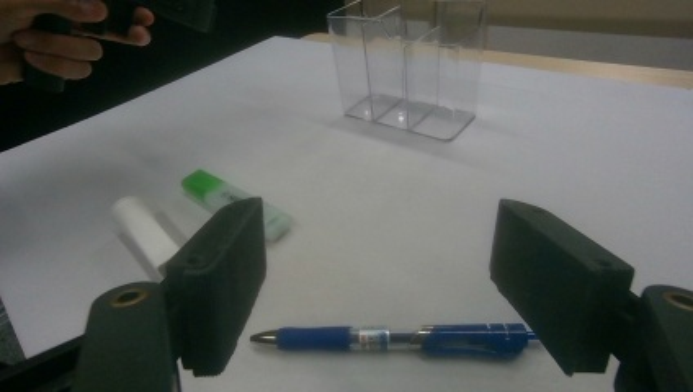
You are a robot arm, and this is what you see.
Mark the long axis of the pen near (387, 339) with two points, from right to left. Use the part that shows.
(536, 341) and (250, 338)
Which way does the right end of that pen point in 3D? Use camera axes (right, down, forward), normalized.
[0.99, -0.05, -0.15]
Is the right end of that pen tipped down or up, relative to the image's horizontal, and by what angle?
Down by 1 deg.
